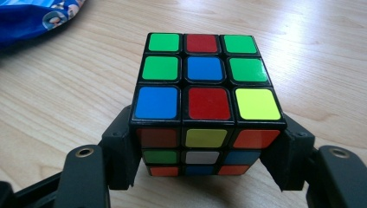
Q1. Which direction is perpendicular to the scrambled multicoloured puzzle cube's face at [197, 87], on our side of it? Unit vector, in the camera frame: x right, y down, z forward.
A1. [0.02, -0.60, -0.80]

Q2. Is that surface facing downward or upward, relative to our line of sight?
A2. Up

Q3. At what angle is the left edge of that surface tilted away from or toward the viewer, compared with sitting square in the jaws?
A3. 0°

